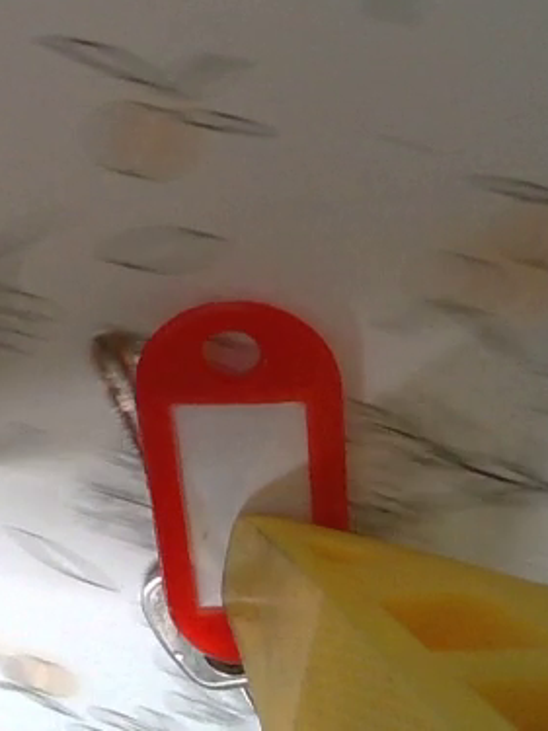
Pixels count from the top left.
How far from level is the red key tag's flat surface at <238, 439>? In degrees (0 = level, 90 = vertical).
1 degree.
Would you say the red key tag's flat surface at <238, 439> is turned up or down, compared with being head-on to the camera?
Down.
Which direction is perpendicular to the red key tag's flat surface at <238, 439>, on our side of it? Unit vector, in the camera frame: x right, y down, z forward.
[0.03, 0.46, -0.89]
